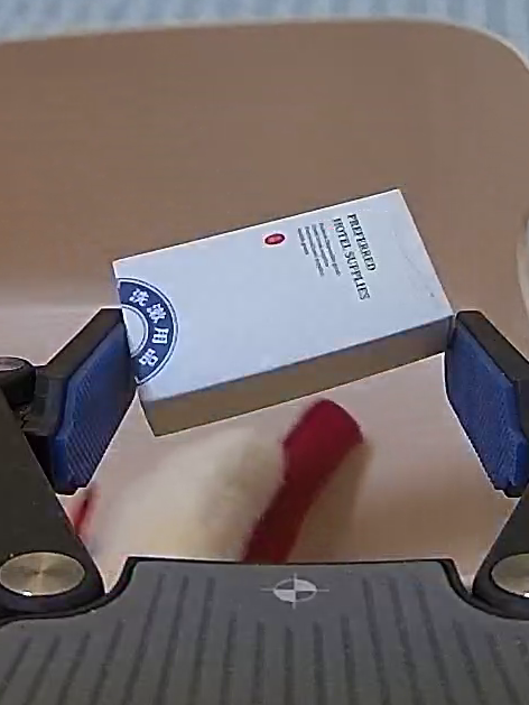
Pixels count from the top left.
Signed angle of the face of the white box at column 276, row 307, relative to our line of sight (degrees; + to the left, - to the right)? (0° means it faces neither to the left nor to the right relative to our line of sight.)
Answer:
3
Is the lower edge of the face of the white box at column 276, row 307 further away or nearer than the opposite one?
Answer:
nearer
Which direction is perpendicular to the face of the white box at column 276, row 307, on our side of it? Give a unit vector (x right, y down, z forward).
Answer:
x=-0.06, y=-0.43, z=-0.90
